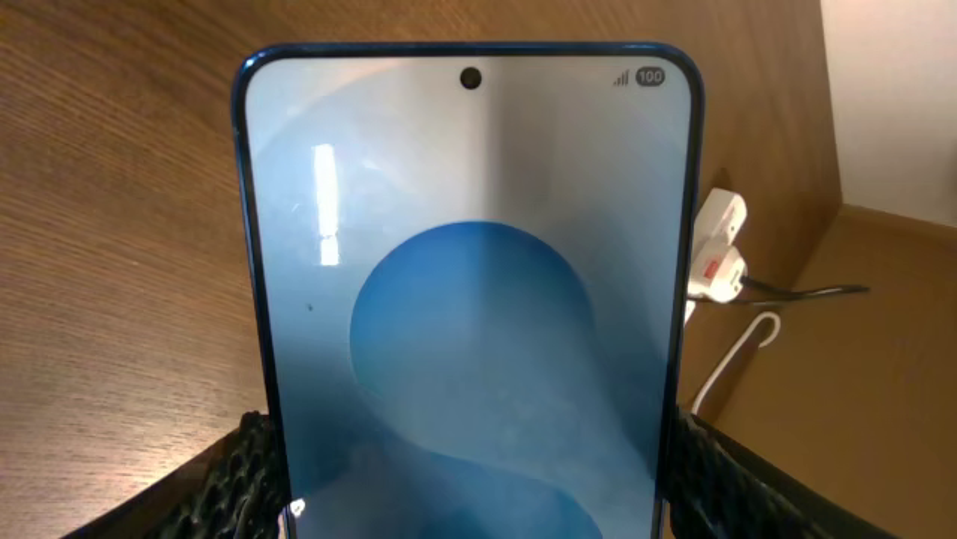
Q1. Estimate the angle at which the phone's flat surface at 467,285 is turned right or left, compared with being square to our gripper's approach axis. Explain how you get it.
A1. Normal (right, down, forward): x=0.04, y=0.22, z=-0.97
Fingers: x=0.00, y=-0.44, z=0.90
Result: Right by 3°.

